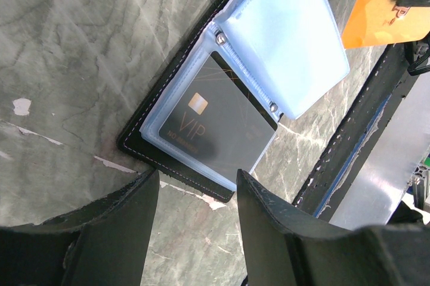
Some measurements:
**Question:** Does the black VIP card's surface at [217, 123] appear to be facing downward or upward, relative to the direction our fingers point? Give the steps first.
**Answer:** Normal (right, down, forward): [0.61, 0.34, -0.72]
Fingers: [-0.01, -0.77, 0.64]
Result: up

